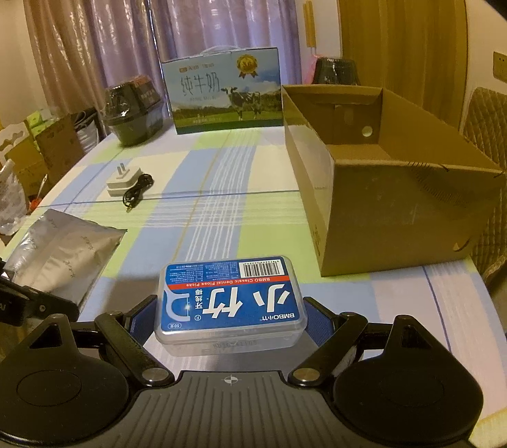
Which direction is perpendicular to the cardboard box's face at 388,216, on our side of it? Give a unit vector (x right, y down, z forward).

(0.00, 0.64, -0.77)

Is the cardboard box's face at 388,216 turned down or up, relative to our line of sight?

Down

